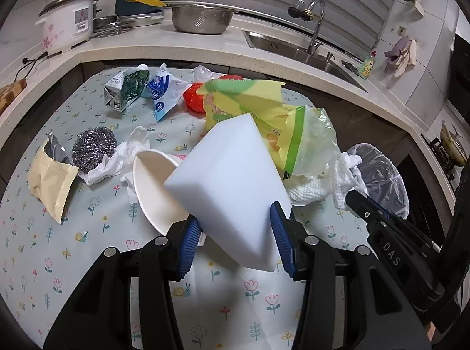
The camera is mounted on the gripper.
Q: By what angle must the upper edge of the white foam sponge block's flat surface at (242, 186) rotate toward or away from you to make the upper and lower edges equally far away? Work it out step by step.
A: Normal (right, down, forward): x=0.76, y=-0.09, z=-0.64
Result: turn it toward me by 5 deg
